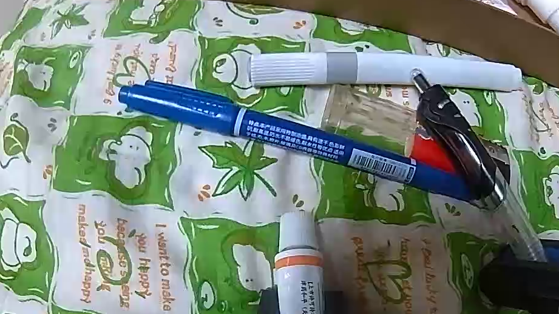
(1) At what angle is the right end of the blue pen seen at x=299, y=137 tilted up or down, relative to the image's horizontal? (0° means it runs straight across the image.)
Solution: down by 17°
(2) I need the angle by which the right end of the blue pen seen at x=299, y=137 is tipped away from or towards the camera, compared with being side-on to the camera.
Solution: 0°
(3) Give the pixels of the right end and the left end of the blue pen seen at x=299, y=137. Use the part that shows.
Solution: x=476, y=195 and x=119, y=90
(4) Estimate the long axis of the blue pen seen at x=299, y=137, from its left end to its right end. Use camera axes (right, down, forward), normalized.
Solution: (0.96, 0.28, -0.03)
